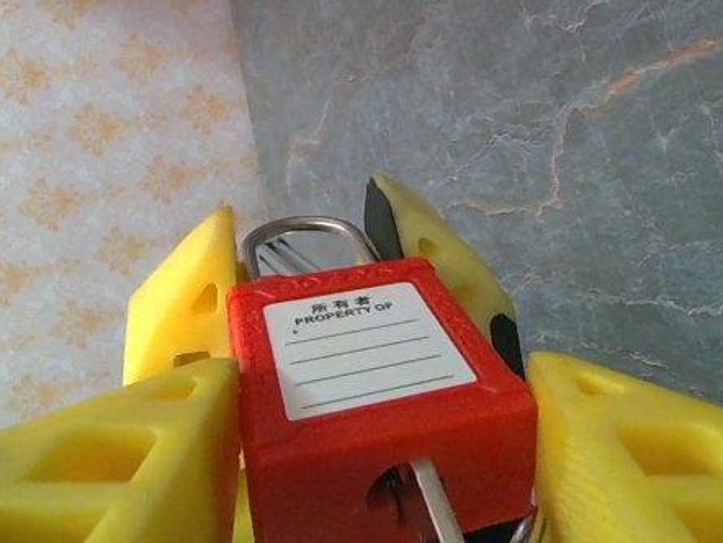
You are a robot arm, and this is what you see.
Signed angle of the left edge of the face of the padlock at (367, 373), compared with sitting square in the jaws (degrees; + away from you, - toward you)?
1
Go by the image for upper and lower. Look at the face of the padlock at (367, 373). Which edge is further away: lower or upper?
Upper
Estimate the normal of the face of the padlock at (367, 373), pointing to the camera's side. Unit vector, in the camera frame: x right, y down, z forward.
x=-0.04, y=-0.83, z=-0.56
